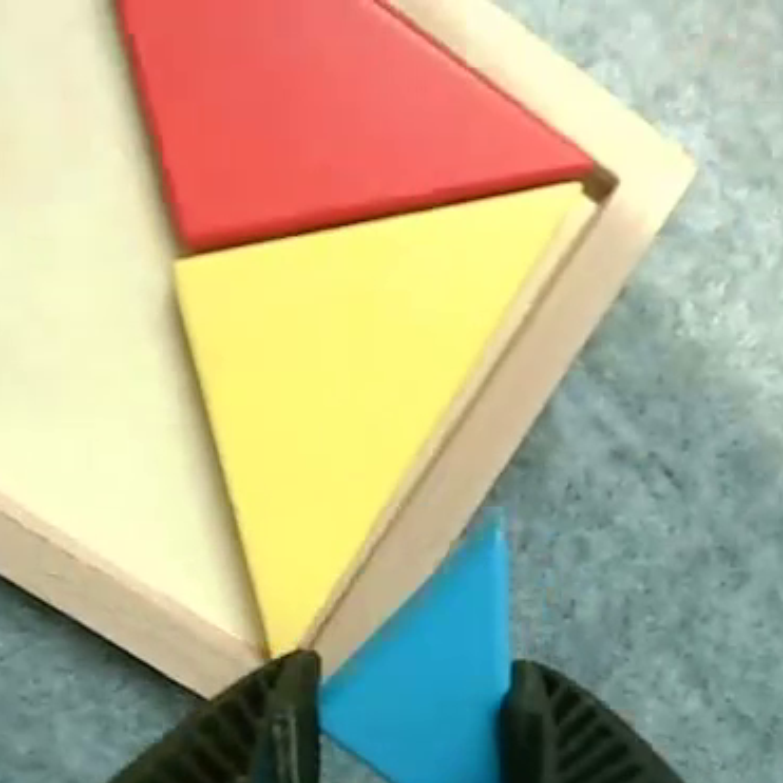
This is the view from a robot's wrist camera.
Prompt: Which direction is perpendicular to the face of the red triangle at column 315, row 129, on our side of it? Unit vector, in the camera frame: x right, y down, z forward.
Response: [0.08, 0.00, -1.00]

